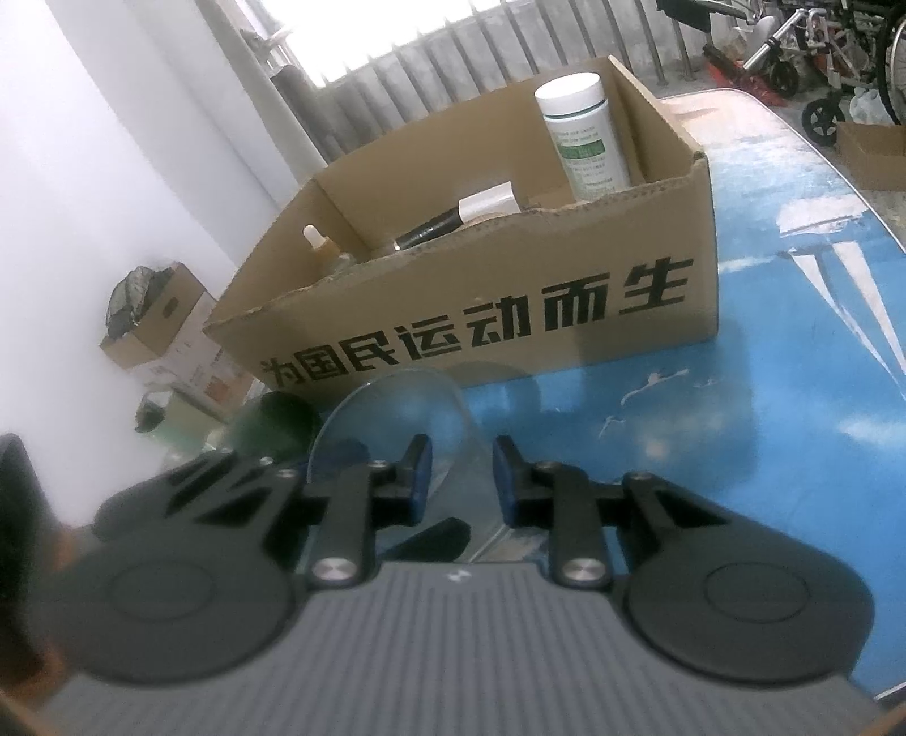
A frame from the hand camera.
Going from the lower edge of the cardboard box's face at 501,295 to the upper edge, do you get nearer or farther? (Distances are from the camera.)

Nearer

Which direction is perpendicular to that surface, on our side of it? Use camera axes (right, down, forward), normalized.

(-0.13, 0.79, -0.61)

